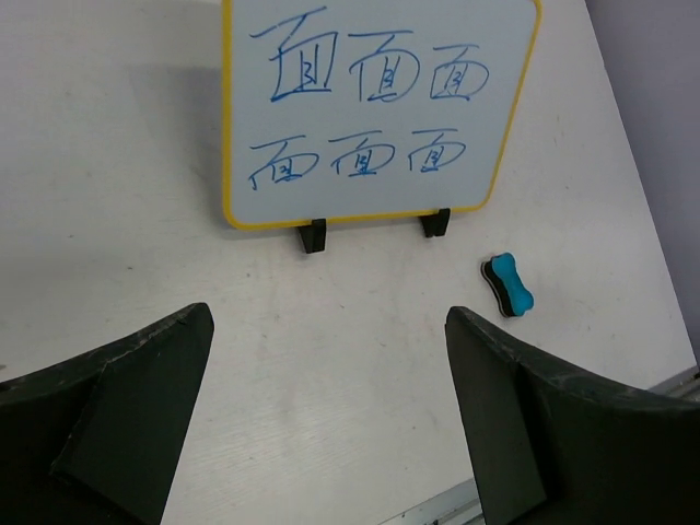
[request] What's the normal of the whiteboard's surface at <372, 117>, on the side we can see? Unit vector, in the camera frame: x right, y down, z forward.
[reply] (0.48, 0.44, -0.76)
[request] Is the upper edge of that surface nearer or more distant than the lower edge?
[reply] nearer
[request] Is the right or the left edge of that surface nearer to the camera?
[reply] the left edge
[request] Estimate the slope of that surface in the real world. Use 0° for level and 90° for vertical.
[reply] 38°
